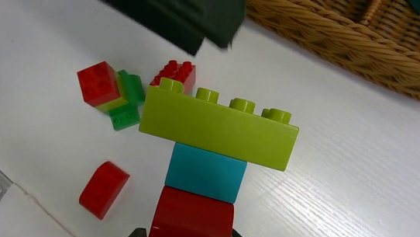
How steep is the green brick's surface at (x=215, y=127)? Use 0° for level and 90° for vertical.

19 degrees.

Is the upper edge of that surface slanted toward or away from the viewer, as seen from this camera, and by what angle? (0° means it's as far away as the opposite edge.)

Toward the viewer by 5 degrees.

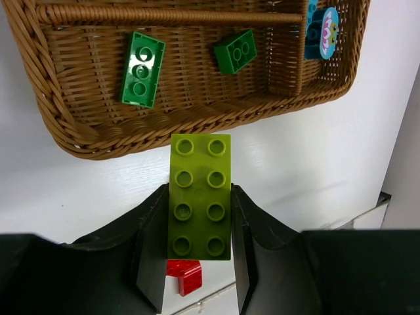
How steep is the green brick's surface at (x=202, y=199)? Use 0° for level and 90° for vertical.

44 degrees.

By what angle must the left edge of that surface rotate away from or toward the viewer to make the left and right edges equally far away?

0 degrees.

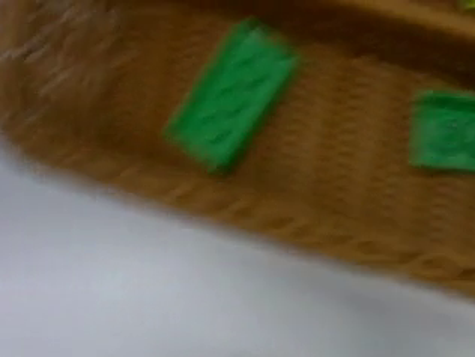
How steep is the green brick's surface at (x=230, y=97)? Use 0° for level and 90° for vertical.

4 degrees.

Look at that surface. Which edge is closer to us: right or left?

The right edge.

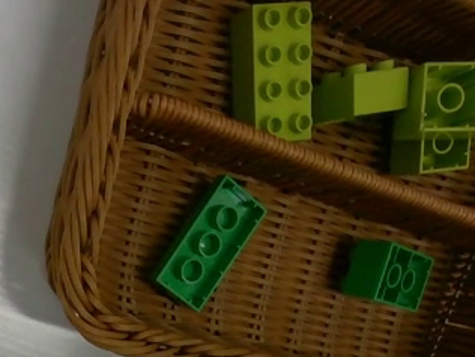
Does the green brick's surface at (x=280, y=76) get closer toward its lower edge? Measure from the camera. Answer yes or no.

Yes.

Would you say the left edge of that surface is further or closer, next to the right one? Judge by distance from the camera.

Closer.

